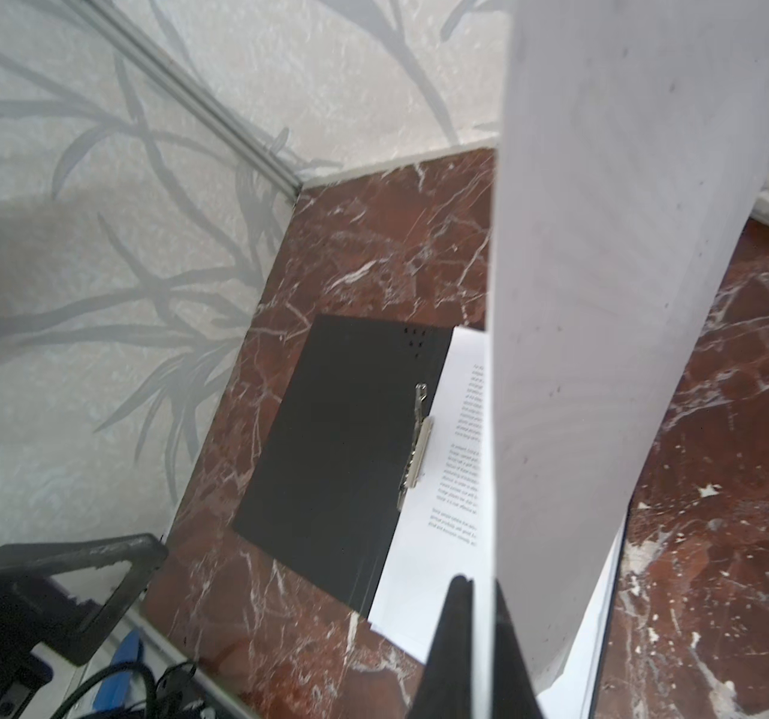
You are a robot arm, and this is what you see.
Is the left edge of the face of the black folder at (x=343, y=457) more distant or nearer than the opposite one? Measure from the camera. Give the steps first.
Normal (right, down, forward): (-0.61, -0.36, -0.70)
Result: More distant.
